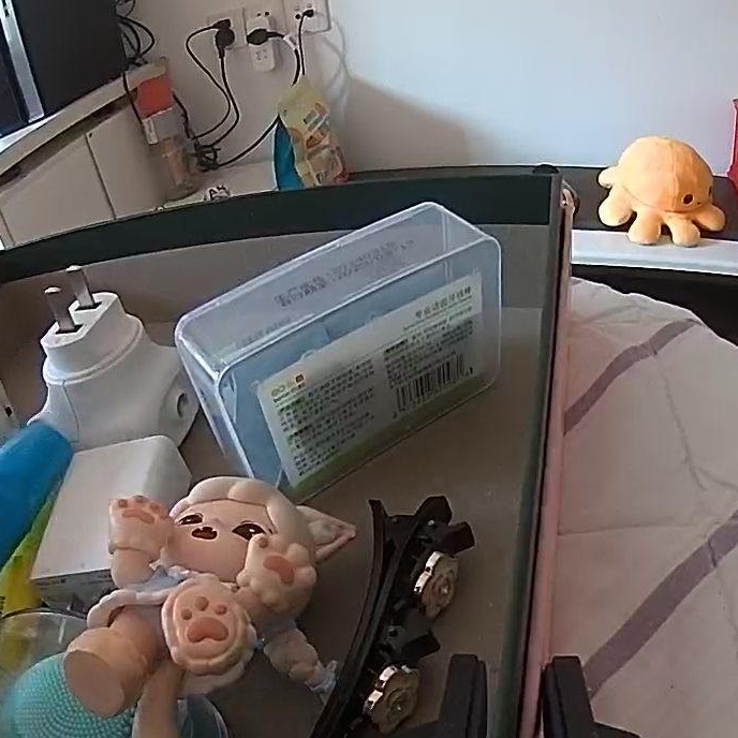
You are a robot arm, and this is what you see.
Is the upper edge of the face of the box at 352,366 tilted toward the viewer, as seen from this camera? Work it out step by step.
Normal (right, down, forward): (0.53, 0.45, -0.71)
Result: yes
